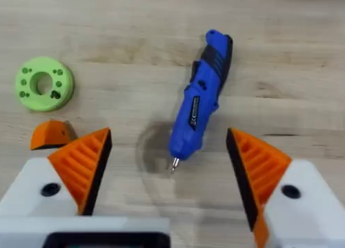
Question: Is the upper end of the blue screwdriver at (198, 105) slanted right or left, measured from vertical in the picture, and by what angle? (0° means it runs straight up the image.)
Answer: right by 21 degrees

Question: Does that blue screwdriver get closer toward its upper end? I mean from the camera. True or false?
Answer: false

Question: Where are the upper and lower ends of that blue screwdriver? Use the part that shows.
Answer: (226, 33) and (172, 173)

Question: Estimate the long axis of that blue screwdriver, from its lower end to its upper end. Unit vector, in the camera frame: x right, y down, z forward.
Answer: [0.37, -0.93, 0.09]

